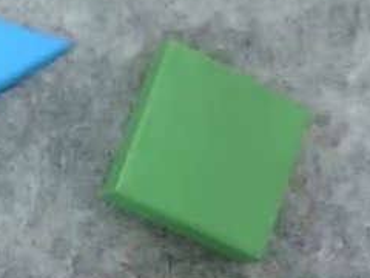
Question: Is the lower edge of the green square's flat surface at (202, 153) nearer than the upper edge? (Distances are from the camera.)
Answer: yes

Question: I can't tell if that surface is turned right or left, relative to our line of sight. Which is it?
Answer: right

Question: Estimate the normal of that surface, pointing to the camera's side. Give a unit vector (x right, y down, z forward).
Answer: x=0.42, y=-0.22, z=-0.88

